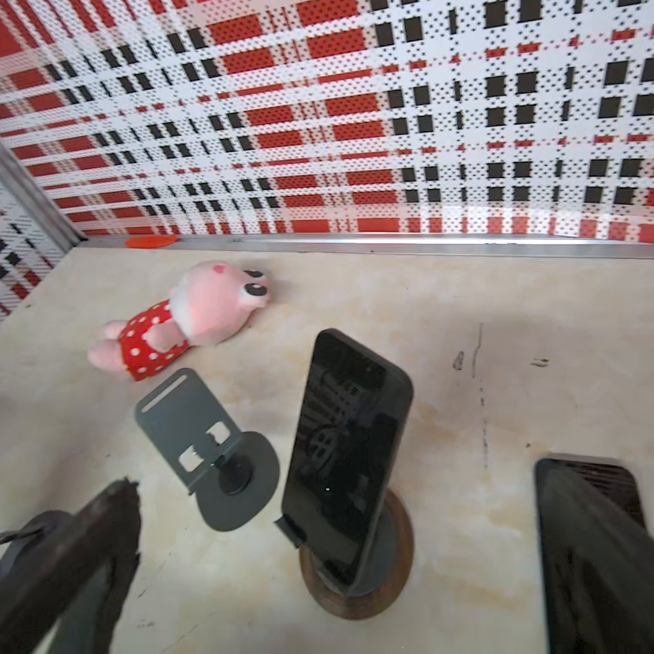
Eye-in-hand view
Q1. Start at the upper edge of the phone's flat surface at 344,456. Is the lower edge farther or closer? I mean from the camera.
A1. farther

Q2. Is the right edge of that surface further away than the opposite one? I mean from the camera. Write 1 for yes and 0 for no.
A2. 0

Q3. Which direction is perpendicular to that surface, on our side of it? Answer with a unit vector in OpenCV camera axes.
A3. (-0.67, 0.20, -0.71)

